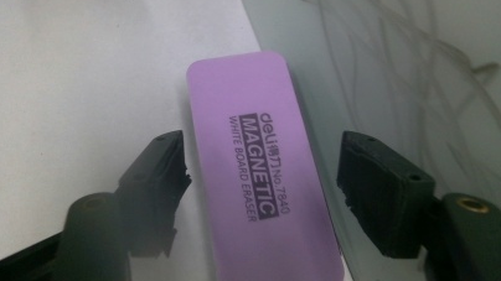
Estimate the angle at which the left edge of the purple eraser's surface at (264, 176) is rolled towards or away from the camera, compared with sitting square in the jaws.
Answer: Towards by 2°.
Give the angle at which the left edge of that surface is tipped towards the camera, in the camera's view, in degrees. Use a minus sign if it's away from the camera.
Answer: 8
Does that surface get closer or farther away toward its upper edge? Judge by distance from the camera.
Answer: Farther away.
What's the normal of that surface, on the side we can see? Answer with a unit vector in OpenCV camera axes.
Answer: [0.08, -0.29, -0.95]
